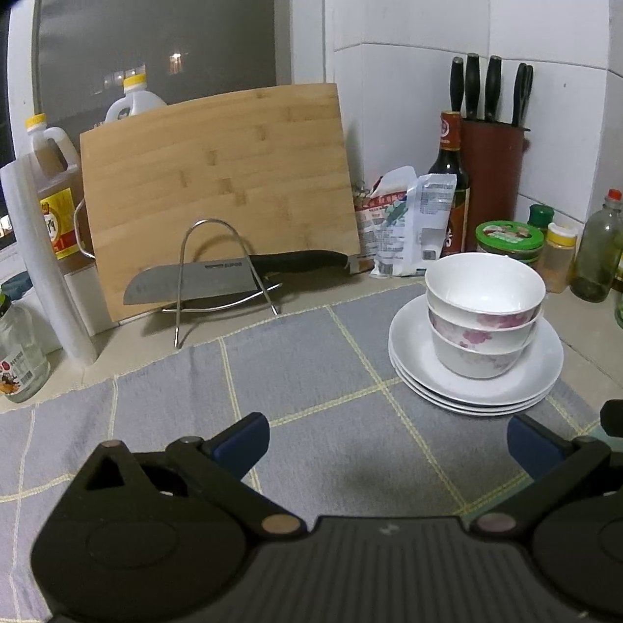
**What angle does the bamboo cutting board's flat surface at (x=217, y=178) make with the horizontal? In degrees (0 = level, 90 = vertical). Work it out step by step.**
Normal (right, down, forward): [0.33, 0.20, -0.92]
Up: [-0.09, -0.82, -0.56]
Result: 71 degrees

